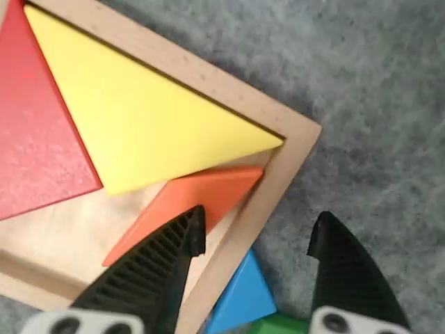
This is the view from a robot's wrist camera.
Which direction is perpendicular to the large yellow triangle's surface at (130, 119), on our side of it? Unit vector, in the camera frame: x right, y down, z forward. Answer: [0.08, 0.31, -0.95]
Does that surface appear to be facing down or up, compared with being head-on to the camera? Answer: Down.
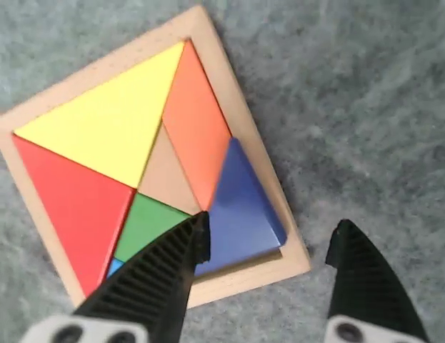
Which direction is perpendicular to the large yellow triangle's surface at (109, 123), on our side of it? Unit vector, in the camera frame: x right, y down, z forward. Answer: [-0.22, 0.17, -0.96]
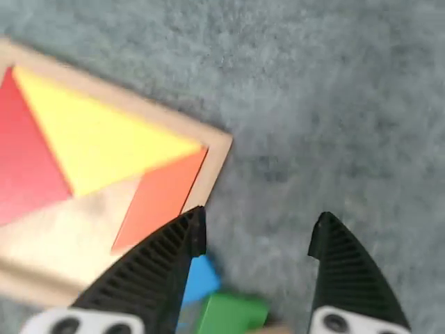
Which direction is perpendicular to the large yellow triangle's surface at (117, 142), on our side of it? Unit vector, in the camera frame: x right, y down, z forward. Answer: [0.05, 0.16, -0.99]
